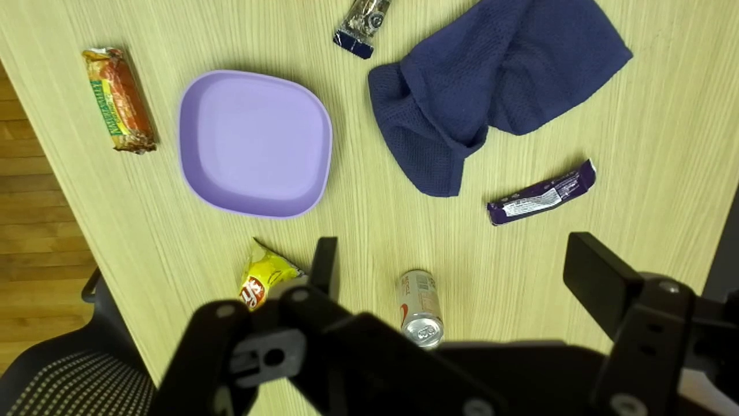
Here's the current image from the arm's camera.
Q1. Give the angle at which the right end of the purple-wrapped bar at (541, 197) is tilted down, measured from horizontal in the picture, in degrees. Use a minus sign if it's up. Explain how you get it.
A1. Ends: right (598, 174); left (489, 218)
Result: -22

